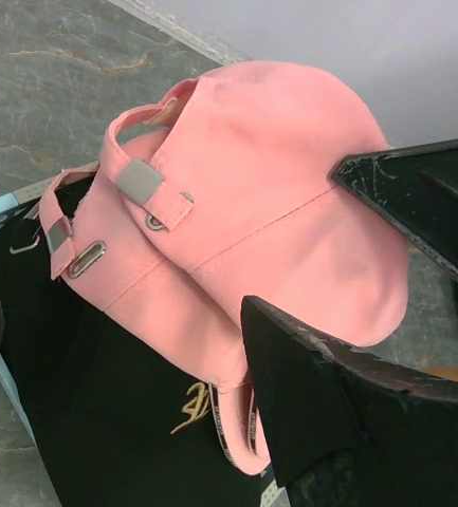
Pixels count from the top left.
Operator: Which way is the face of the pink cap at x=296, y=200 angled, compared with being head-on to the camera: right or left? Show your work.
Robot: Normal (right, down, forward): [0.22, -0.04, -0.97]
Result: right
